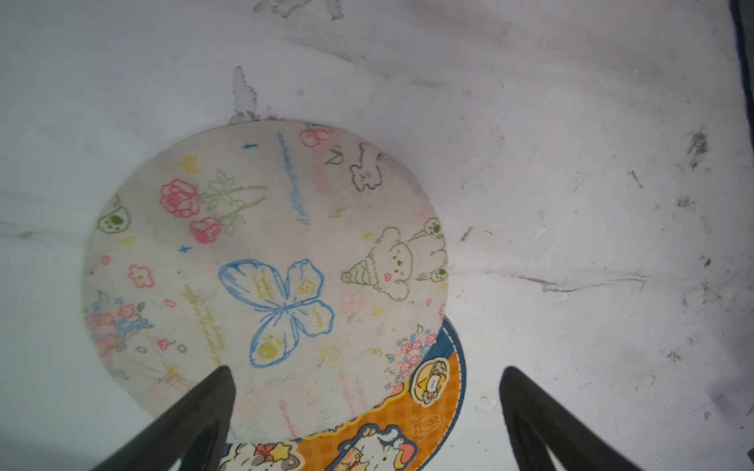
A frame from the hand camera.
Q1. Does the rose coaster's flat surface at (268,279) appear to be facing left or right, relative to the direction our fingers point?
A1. Right.

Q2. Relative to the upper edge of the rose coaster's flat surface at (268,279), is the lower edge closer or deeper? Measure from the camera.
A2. Deeper.

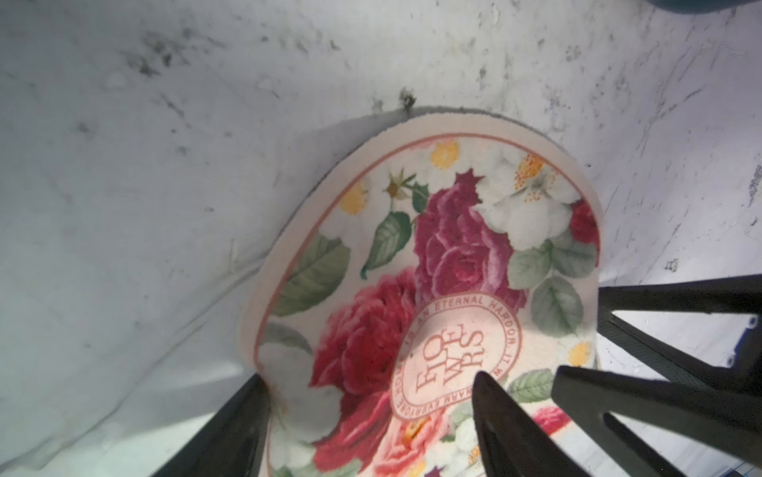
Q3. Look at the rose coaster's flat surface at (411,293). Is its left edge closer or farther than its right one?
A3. Closer.

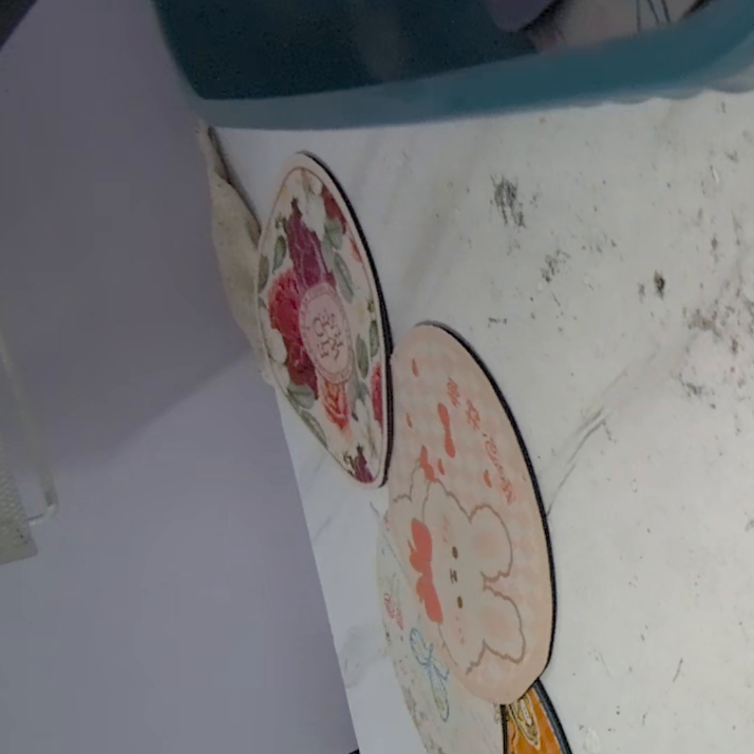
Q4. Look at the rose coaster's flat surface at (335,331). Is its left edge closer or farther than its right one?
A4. Farther.

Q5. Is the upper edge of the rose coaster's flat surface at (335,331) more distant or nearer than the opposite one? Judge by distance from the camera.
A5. Nearer.

